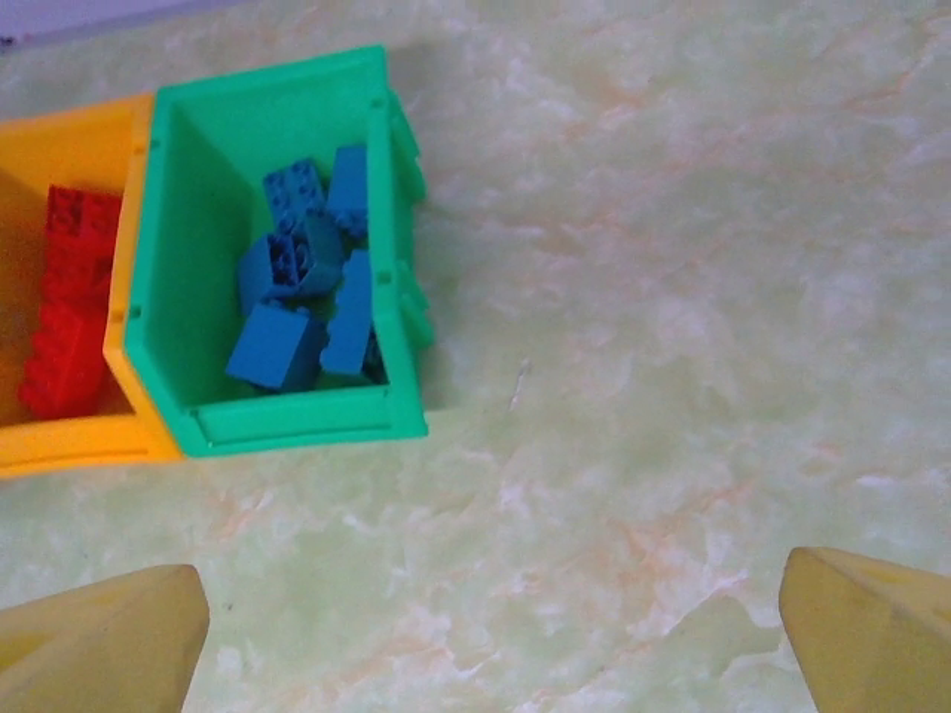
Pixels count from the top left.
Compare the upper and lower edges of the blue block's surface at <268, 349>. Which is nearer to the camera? Lower.
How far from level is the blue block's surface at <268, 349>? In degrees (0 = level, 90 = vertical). 3°.
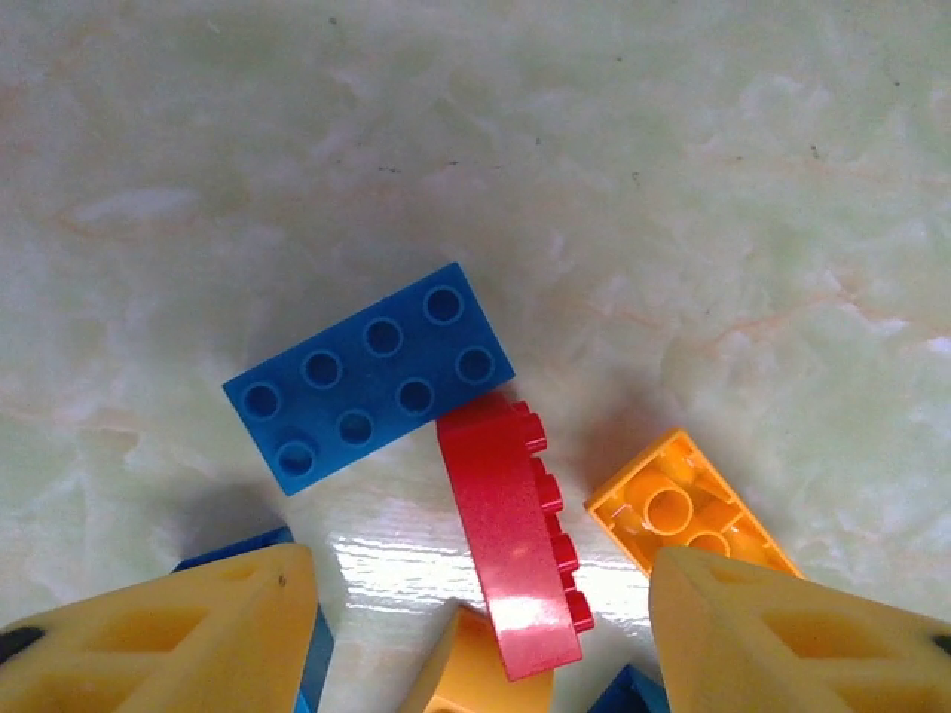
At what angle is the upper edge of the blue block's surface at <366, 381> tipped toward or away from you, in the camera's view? 7° toward.
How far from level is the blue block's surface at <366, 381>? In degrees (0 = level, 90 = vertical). 2°.
